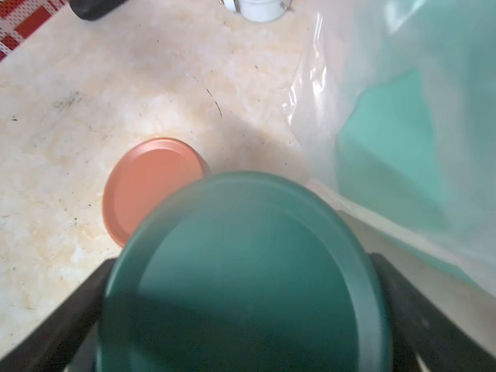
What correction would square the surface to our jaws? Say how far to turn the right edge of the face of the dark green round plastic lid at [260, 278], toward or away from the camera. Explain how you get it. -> Normal (right, down, forward): x=-0.05, y=-0.09, z=-1.00
Line between the fingertips: x=1.00, y=0.01, z=0.03
Result: turn it 4 degrees away from the camera
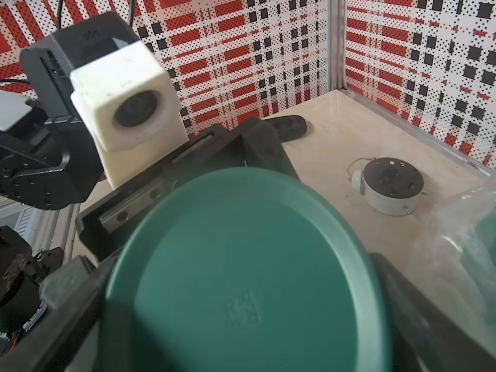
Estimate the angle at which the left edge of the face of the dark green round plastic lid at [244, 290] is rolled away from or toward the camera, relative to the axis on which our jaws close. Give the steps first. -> Normal (right, down, forward): x=0.02, y=-0.30, z=-0.95
Line between the fingertips: x=1.00, y=0.01, z=0.03
Result: 0 degrees
